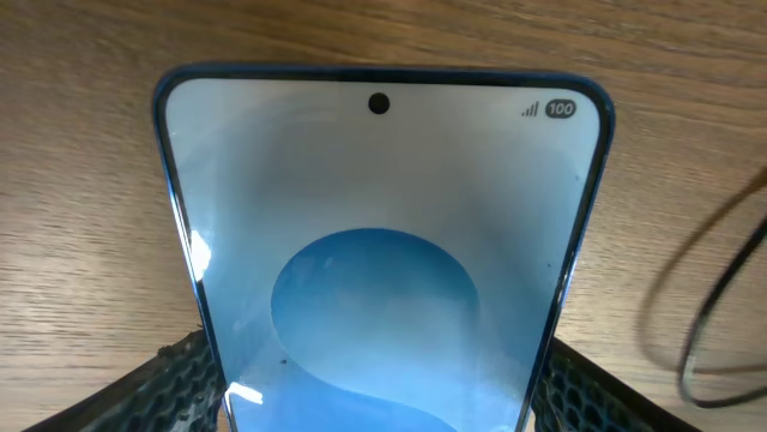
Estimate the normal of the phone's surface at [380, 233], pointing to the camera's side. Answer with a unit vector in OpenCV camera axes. (-0.02, 0.44, -0.90)
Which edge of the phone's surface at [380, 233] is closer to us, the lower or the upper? The upper edge
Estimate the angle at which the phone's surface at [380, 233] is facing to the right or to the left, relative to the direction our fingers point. 1 deg to the left
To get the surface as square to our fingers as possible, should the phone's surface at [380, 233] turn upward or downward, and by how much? 0 deg
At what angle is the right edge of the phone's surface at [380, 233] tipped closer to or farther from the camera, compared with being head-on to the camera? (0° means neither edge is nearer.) 2 deg closer to the camera
